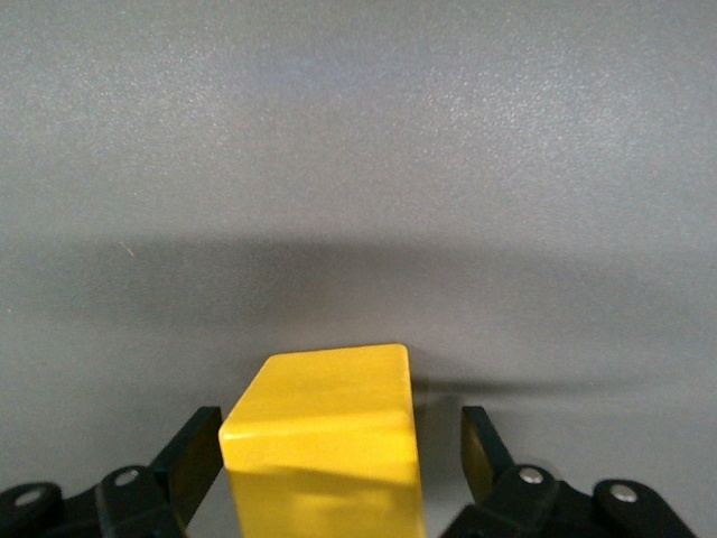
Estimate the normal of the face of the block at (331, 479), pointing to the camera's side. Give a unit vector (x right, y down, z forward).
(-0.03, 0.19, -0.98)
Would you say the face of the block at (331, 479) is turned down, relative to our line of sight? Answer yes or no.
Yes
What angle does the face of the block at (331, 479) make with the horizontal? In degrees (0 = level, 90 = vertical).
1°
